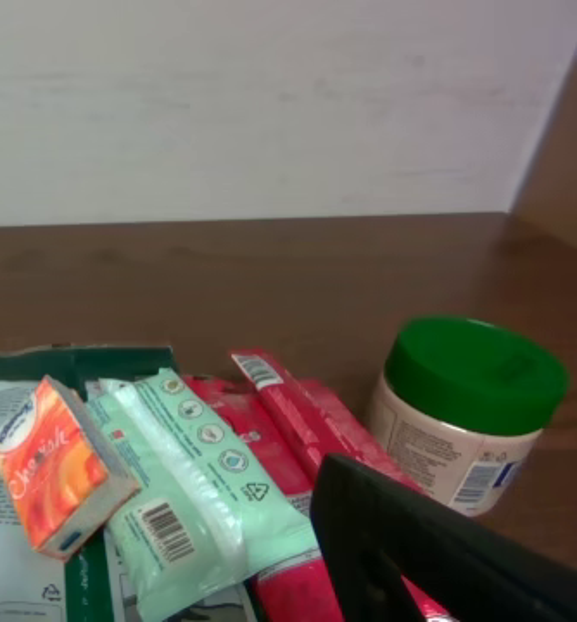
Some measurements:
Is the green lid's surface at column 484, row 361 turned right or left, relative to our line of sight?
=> Right.
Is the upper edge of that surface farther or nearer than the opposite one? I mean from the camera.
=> Farther.
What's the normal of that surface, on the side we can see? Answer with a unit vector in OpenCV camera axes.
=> (0.17, -0.84, -0.51)
